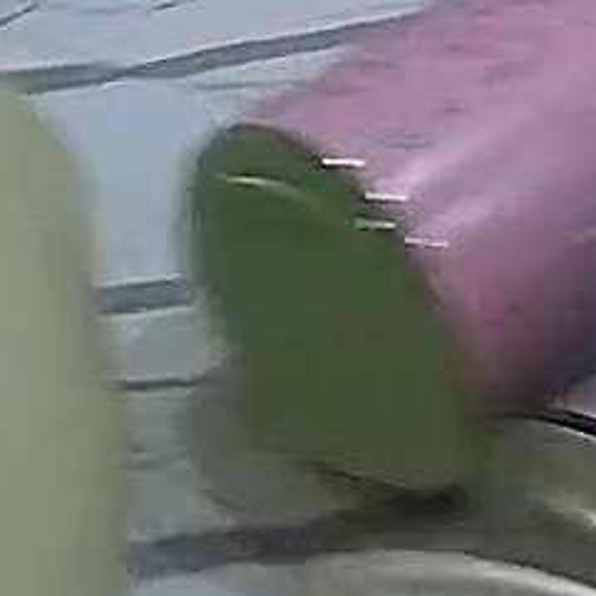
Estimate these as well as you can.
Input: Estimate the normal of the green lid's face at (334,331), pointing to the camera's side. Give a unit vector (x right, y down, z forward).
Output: x=-0.71, y=0.40, z=-0.57
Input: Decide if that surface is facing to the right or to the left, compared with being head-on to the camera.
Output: Left
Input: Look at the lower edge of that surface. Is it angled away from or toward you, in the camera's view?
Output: Away
